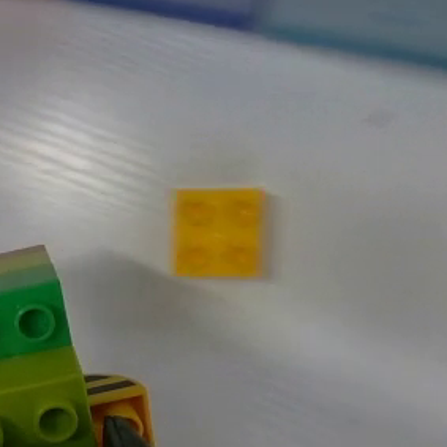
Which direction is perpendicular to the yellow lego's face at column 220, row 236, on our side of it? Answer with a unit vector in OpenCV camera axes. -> [0.00, -0.05, -1.00]
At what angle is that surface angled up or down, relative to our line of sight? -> Up by 2°
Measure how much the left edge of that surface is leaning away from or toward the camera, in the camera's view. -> 0°
